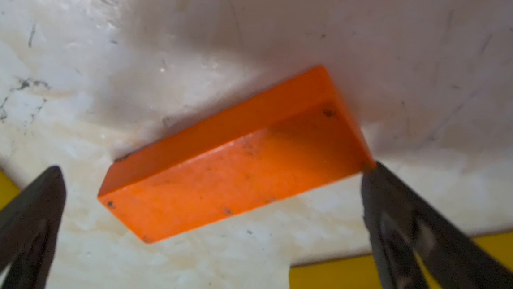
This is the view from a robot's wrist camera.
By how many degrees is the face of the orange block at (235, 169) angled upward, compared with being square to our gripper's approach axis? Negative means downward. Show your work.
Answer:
Normal (right, down, forward): x=0.04, y=0.73, z=-0.69
Fingers: x=-0.12, y=-0.74, z=0.66
Result: 1
